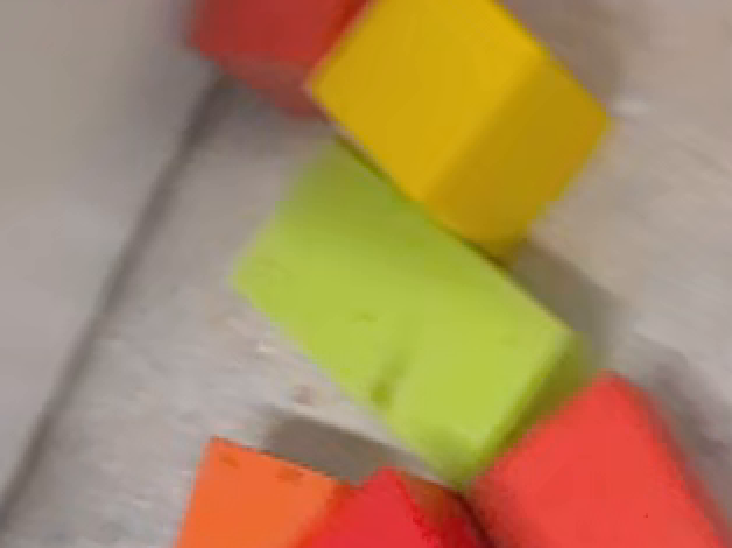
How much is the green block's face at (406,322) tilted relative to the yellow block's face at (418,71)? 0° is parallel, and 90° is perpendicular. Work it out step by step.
Normal (right, down, forward): (-0.53, -0.26, -0.81)
Other normal: (-0.51, -0.21, -0.83)
Result: 4 degrees
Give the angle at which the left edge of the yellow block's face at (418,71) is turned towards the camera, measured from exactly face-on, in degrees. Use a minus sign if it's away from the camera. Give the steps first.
Normal (right, down, forward): (-0.51, -0.21, -0.83)
Result: -31
